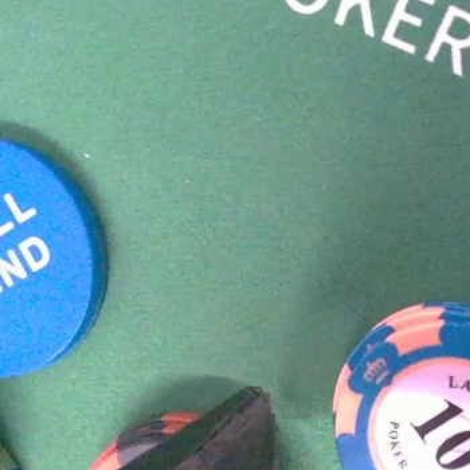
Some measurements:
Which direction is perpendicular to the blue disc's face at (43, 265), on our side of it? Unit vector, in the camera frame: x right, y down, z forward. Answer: (-0.42, 0.11, -0.90)
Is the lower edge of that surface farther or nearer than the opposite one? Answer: Farther.
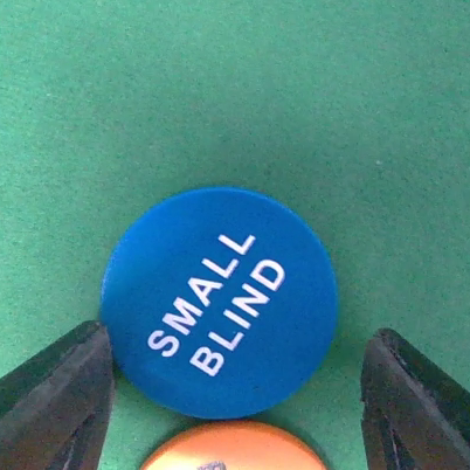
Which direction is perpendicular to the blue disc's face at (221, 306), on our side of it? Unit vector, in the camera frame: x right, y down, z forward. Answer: (0.03, 0.20, -0.98)
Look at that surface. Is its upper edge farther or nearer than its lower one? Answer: Nearer.
